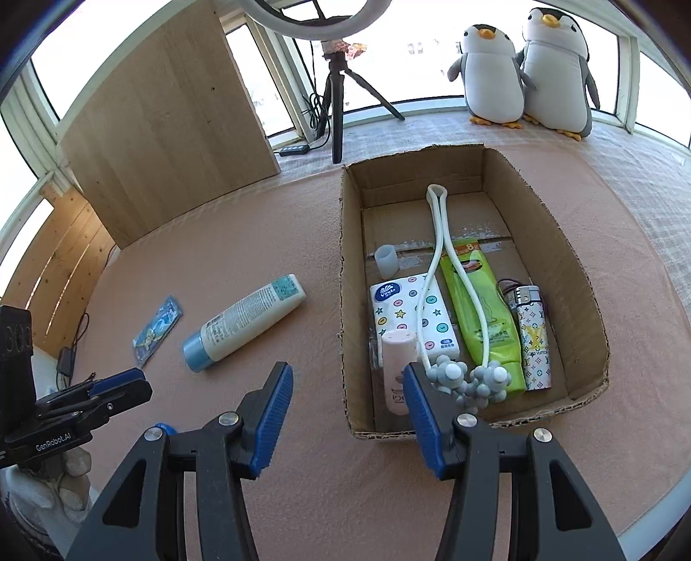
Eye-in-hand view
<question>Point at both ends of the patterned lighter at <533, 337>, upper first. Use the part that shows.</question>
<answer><525, 284> and <538, 390></answer>
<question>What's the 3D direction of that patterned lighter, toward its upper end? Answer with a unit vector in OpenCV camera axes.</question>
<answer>[0.09, -0.88, 0.47]</answer>
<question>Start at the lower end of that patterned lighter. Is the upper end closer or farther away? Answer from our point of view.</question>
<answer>Farther away.</answer>
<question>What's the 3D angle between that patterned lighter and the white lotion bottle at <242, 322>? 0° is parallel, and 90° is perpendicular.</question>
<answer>52 degrees.</answer>
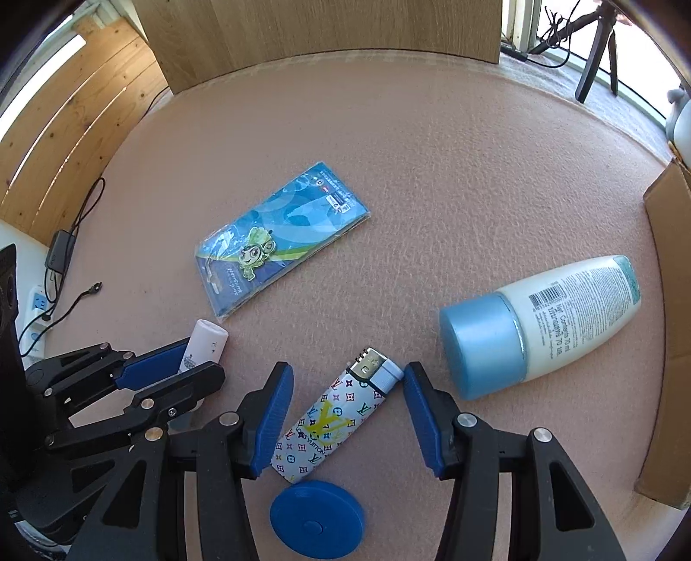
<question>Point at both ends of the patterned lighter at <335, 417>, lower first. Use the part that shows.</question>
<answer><278, 473> and <389, 358></answer>
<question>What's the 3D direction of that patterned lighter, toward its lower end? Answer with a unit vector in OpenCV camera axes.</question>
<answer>[-0.66, 0.74, -0.14]</answer>
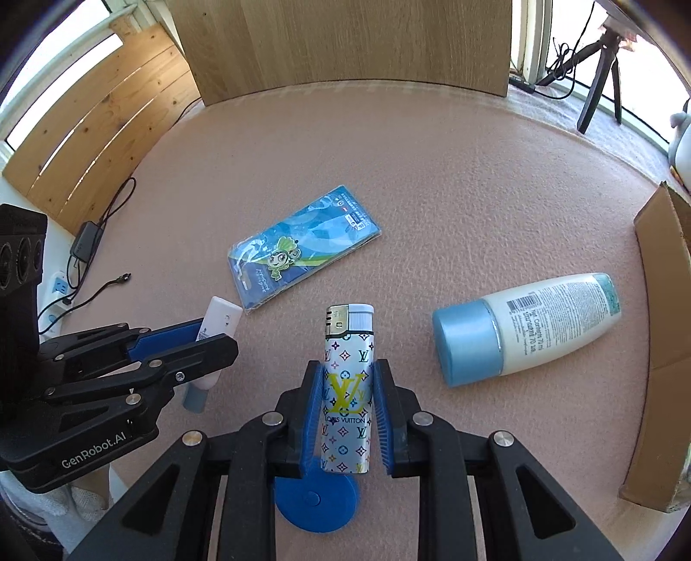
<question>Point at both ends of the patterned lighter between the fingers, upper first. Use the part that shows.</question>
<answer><351, 303> and <343, 473></answer>
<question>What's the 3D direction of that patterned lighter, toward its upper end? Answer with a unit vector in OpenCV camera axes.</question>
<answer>[0.04, -0.93, 0.36]</answer>
